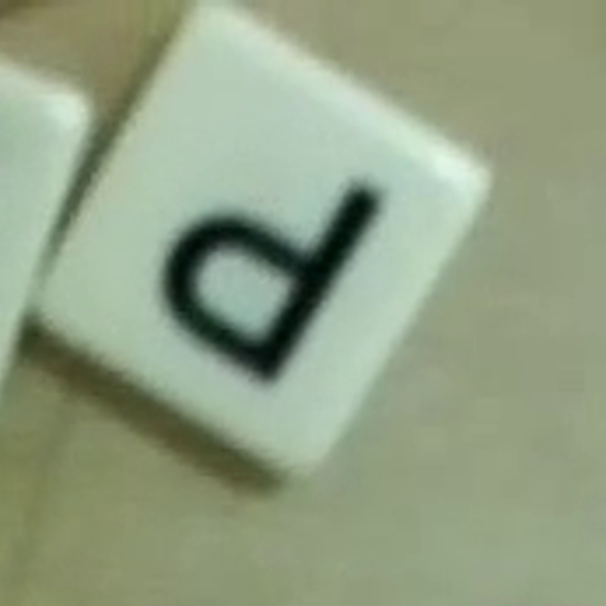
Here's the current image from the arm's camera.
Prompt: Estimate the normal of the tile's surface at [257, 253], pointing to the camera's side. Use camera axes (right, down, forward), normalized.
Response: (0.04, 0.05, -1.00)

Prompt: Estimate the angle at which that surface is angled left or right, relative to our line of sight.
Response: Right by 2°.

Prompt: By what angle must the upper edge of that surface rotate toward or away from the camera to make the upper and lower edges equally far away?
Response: Turn it away from the camera by 2°.

